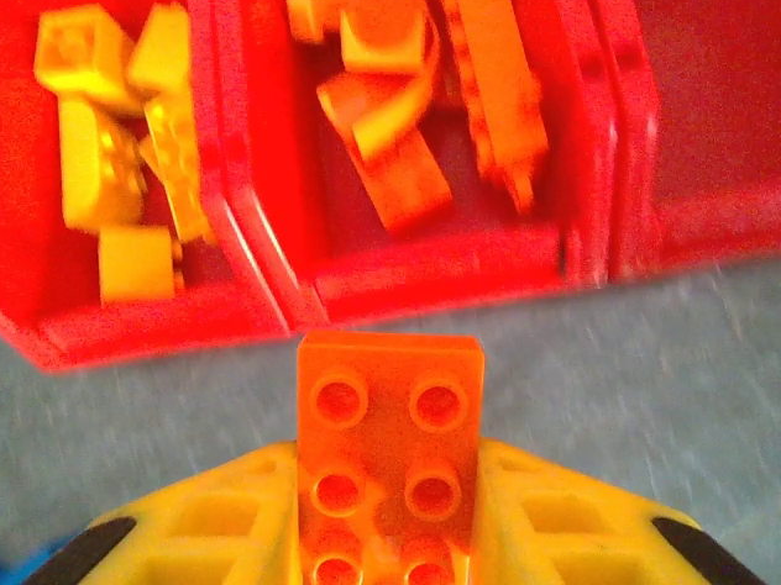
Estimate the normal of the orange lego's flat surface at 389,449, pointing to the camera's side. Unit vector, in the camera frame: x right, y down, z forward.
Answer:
[0.01, 0.14, -0.99]
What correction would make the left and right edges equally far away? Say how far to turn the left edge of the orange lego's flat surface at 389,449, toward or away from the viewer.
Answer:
Turn it 1° away from the viewer
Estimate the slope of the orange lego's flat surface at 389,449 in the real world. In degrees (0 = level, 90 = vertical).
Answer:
19°
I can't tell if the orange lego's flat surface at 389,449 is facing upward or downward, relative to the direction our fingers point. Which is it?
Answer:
Up
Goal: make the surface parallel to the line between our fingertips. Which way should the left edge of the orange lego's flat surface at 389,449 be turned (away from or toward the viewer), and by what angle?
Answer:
Turn it 1° away from the viewer
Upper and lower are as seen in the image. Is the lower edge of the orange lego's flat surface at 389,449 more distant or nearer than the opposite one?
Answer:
More distant
